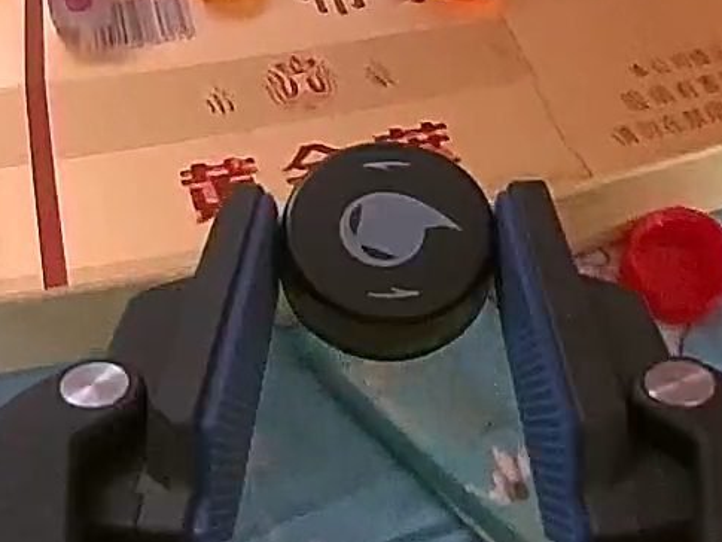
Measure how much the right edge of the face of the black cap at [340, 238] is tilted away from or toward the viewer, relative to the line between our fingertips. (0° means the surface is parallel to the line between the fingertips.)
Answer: 0 deg
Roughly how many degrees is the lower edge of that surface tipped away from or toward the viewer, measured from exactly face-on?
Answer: toward by 31 deg
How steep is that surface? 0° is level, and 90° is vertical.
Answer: 5 deg
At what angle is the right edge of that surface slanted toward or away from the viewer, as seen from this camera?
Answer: toward by 2 deg
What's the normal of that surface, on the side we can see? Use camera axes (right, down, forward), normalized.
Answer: (-0.01, -0.48, -0.88)
